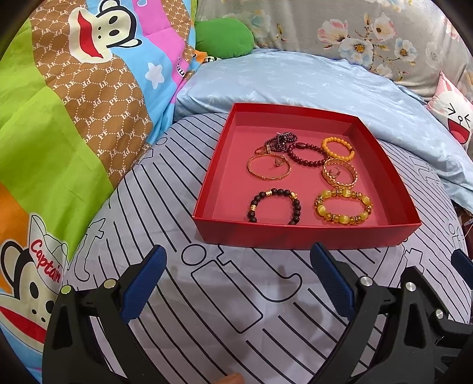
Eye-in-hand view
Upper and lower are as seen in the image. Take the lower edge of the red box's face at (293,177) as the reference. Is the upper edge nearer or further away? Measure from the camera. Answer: further away
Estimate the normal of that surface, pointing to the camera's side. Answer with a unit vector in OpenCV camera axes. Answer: [-0.06, -0.64, -0.76]
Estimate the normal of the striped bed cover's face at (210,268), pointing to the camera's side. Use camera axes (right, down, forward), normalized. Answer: [-0.04, -0.65, -0.76]
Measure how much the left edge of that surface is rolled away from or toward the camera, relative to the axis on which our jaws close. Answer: 3 degrees away from the camera
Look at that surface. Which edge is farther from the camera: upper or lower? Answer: the upper edge
